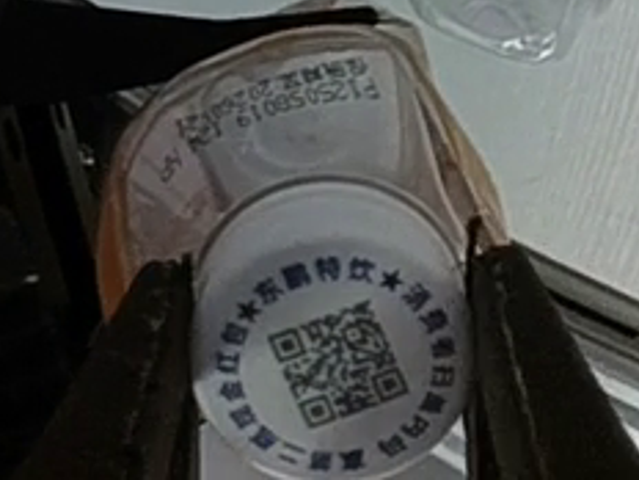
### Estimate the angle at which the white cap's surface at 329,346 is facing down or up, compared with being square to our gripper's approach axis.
33 degrees up

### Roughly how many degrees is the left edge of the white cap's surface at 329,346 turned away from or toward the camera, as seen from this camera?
3 degrees toward

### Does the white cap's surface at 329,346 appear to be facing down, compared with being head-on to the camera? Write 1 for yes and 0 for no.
1

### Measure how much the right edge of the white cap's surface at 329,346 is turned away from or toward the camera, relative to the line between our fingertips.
3 degrees away

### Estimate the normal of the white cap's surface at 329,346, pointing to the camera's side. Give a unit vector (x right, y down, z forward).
[0.03, 0.33, -0.94]

